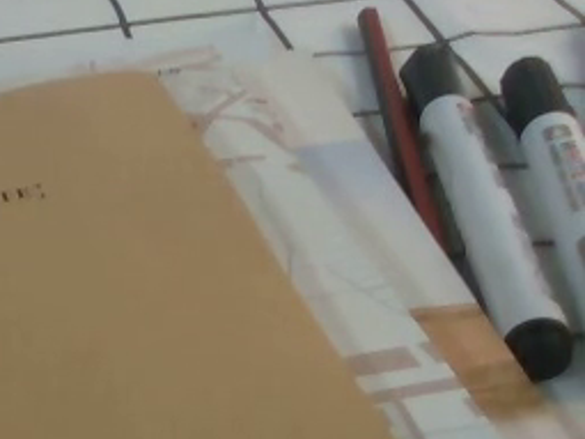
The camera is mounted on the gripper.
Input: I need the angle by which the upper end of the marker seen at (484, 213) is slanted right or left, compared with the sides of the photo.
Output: 22 degrees left
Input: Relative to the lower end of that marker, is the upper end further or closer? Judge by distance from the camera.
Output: further
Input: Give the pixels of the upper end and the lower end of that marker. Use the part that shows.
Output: (417, 49) and (551, 378)
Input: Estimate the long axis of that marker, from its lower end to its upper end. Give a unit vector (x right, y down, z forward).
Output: x=-0.13, y=-0.54, z=0.83
